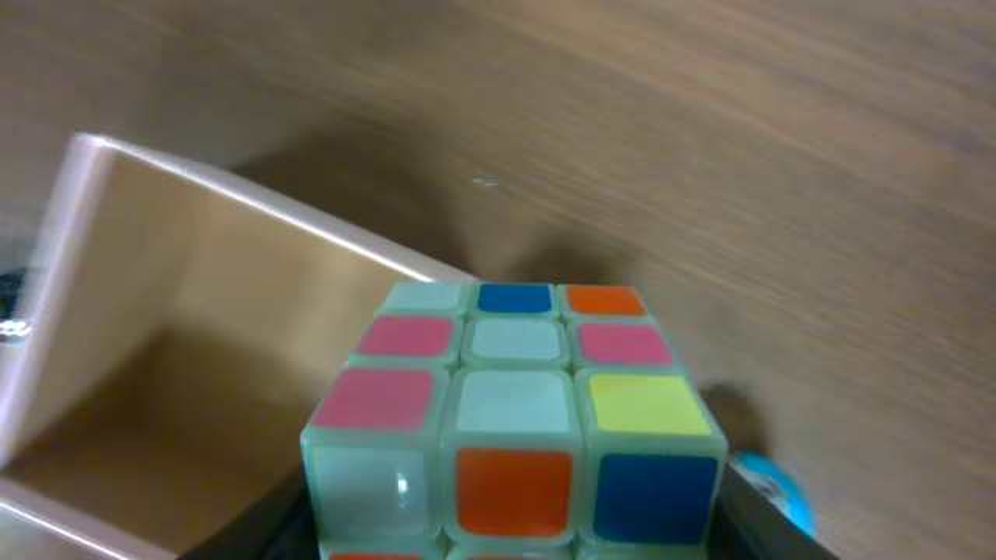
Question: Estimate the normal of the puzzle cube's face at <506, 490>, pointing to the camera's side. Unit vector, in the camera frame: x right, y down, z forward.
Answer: [-0.03, 0.32, -0.95]

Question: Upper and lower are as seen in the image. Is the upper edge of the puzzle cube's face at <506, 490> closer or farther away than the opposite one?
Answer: Closer.

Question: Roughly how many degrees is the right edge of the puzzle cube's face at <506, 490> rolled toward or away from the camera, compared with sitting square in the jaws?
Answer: 2° toward.

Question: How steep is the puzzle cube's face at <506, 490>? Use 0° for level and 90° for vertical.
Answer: 16°.

